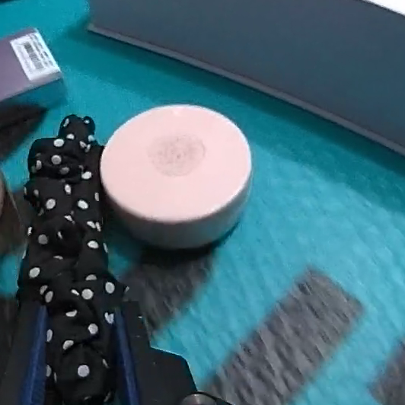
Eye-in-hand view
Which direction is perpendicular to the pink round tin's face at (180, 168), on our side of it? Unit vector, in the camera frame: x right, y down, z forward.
x=0.00, y=-0.51, z=-0.86
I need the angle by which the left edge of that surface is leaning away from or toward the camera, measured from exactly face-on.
3 degrees away from the camera.
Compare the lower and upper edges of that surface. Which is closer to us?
The lower edge.
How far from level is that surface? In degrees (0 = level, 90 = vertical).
5 degrees.
